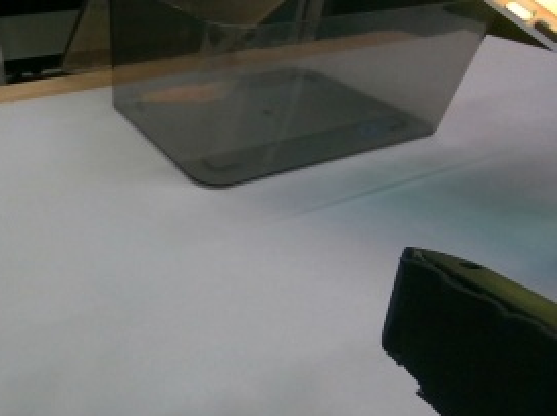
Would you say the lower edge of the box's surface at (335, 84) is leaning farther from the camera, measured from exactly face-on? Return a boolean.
True

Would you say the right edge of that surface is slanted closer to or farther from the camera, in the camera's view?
Farther

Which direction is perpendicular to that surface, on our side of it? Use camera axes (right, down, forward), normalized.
[0.61, 0.55, -0.58]

